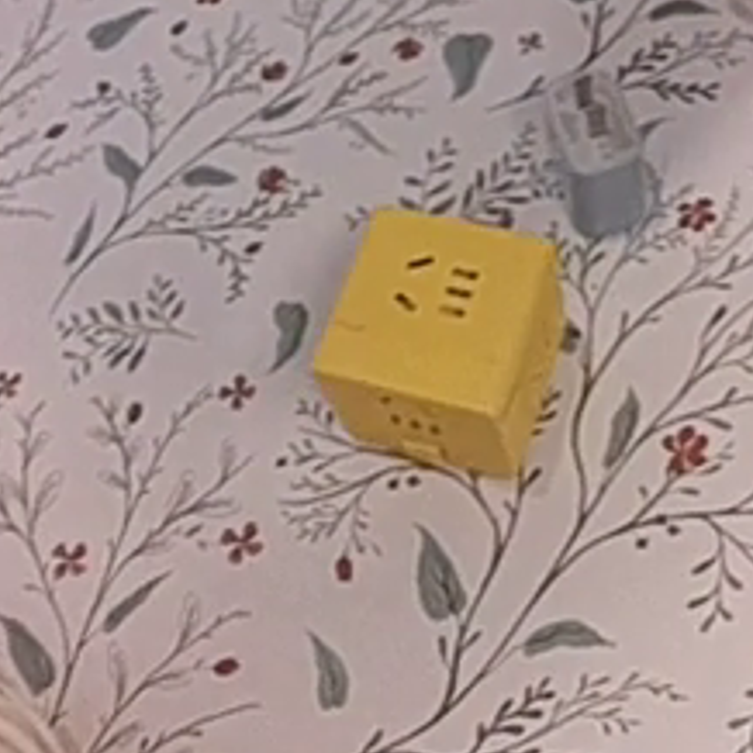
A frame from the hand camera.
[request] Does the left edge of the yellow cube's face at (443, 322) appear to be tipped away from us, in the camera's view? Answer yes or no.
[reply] yes
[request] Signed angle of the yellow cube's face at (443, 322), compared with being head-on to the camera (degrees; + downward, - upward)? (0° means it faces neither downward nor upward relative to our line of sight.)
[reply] -27
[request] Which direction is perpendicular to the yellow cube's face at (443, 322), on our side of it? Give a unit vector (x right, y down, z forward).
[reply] x=-0.21, y=-0.40, z=-0.89
